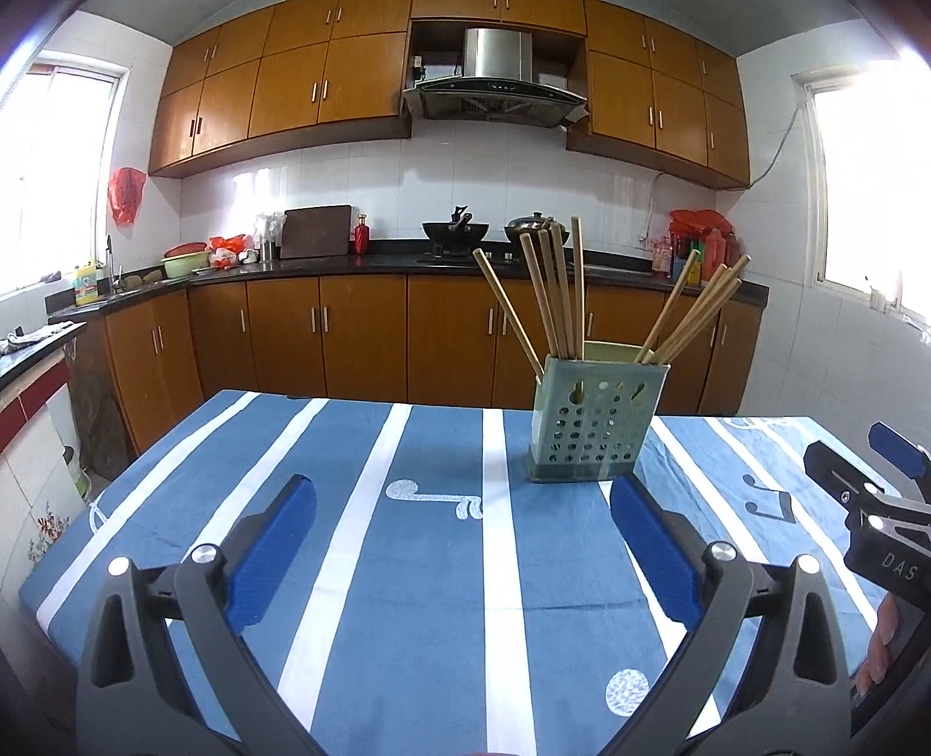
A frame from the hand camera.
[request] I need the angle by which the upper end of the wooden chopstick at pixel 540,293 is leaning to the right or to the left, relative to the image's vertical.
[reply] To the left by 15 degrees.
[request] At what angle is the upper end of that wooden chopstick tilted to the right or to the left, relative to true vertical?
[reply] To the left by 19 degrees.
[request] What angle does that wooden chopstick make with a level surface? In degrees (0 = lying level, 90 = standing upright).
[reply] 60 degrees.
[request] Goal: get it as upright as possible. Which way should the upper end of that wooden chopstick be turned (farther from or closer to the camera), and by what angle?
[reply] Turn it farther from the camera by 24 degrees.
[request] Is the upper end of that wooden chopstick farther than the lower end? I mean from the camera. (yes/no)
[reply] No.
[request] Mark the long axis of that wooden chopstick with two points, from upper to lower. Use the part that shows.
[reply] 523,233 and 555,355
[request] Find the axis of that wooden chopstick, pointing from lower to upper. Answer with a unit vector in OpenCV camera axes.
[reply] x=-0.33, y=-0.71, z=-0.62
